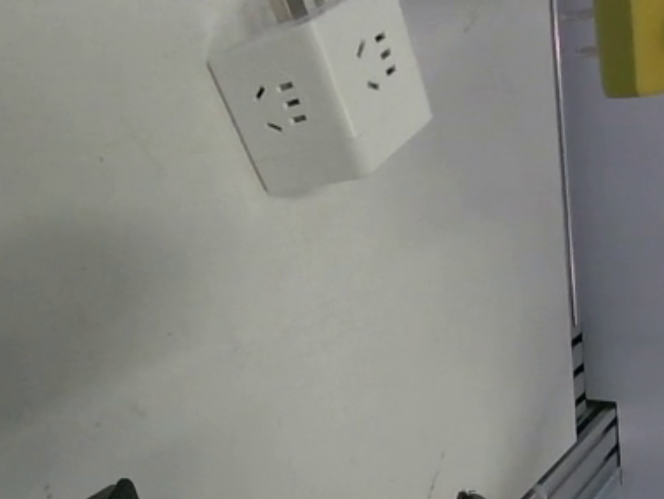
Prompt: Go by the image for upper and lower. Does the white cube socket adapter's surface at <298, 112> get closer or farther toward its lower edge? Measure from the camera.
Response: Farther.

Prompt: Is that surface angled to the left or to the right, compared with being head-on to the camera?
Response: To the left.

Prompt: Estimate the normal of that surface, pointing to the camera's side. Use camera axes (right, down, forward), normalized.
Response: (-0.53, 0.51, -0.68)

